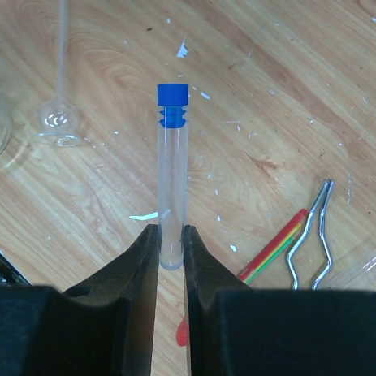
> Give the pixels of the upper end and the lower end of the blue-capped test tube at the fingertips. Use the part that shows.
174,84 and 171,270
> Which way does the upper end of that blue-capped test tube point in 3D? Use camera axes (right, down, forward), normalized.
(0.03, -0.93, -0.37)
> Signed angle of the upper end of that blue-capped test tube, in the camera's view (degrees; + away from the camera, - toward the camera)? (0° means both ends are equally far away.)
-22
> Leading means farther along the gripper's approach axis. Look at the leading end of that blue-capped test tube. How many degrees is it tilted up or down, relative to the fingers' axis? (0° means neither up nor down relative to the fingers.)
up by 63 deg
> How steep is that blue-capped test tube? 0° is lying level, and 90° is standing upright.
24 deg
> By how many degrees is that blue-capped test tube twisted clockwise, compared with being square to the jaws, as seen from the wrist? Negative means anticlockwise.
2
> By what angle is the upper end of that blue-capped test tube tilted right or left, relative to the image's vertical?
right by 1 deg
